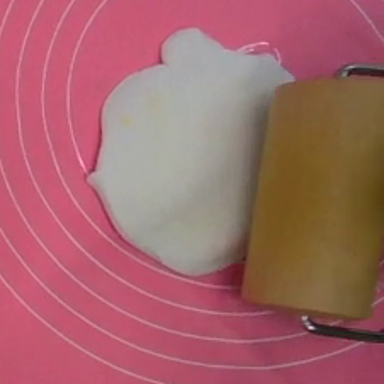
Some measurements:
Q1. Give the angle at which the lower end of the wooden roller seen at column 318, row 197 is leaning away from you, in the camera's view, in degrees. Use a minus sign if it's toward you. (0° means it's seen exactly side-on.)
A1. -1

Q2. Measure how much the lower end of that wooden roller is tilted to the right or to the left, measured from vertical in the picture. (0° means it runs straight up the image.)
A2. left by 6 degrees

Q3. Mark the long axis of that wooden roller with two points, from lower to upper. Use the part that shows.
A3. column 307, row 316 and column 330, row 76

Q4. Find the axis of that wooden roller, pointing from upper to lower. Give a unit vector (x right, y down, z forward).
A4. x=-0.06, y=1.00, z=-0.02

